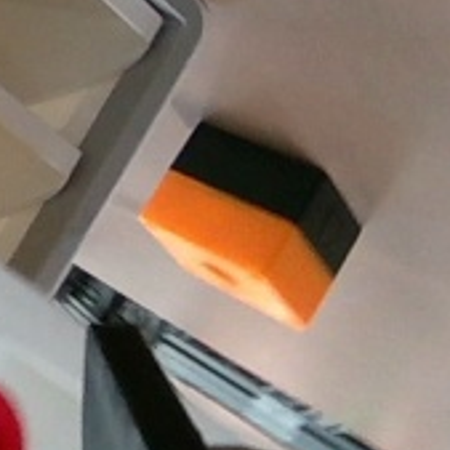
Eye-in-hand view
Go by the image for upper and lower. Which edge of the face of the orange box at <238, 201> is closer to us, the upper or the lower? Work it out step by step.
Normal (right, down, forward): [-0.35, -0.33, -0.87]
Result: Lower
